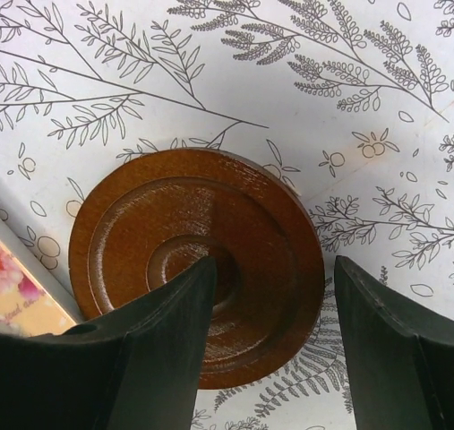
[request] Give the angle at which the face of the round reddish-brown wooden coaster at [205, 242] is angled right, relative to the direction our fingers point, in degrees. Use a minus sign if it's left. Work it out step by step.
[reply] Normal (right, down, forward): (-0.20, 0.27, -0.94)
Fingers: (0.10, -0.76, 0.64)
Result: -4
